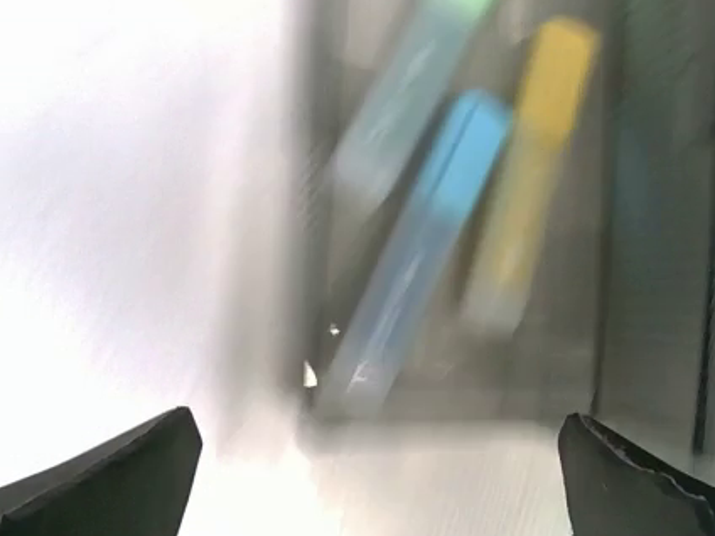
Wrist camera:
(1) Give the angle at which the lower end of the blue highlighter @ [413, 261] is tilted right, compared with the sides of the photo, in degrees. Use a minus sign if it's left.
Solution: -24
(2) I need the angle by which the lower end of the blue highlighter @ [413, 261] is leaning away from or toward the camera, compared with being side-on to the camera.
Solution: away from the camera by 7 degrees
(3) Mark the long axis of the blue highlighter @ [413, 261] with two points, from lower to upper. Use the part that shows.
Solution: [344, 417] and [487, 94]
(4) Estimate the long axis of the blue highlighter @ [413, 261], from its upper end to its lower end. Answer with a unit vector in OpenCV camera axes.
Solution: (-0.39, 0.91, 0.16)
